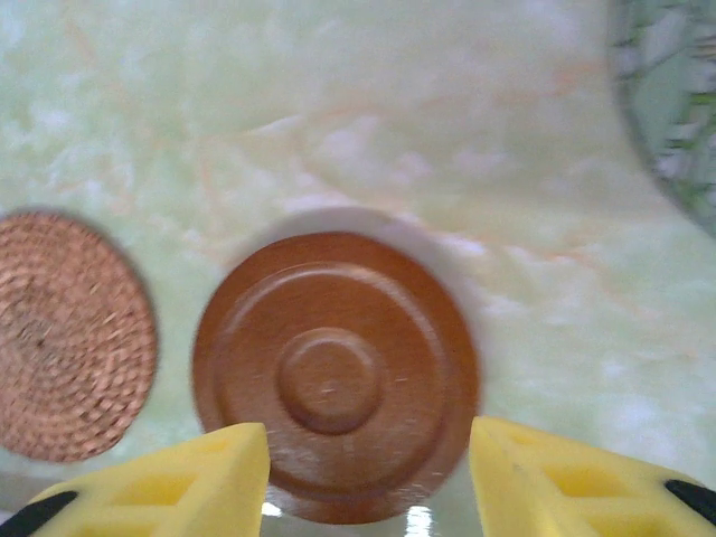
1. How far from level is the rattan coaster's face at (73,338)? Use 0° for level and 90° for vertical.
0 deg.
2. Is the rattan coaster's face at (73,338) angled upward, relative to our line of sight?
No.
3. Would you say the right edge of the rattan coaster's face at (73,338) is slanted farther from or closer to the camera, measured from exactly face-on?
Closer to the camera.
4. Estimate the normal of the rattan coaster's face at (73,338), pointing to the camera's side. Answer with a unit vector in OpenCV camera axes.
(-0.16, 0.09, -0.98)
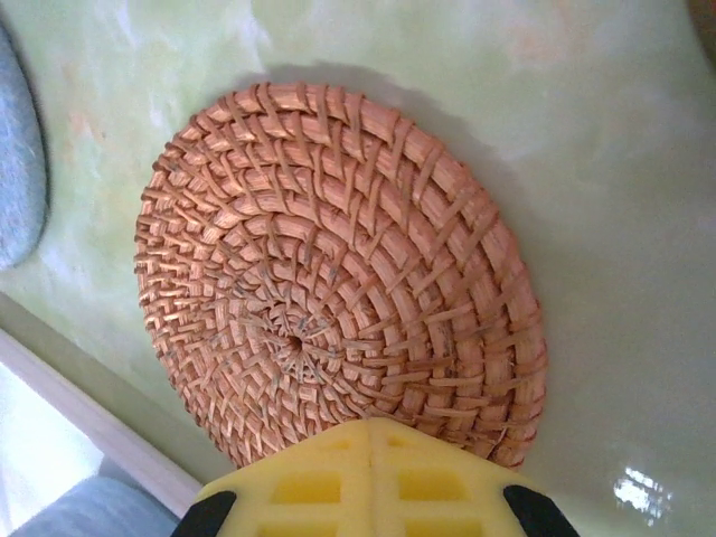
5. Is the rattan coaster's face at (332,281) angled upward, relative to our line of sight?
No.
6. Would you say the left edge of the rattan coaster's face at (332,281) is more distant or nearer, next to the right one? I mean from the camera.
More distant.
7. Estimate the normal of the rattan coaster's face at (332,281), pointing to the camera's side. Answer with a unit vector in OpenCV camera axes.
(-0.49, 0.26, -0.83)
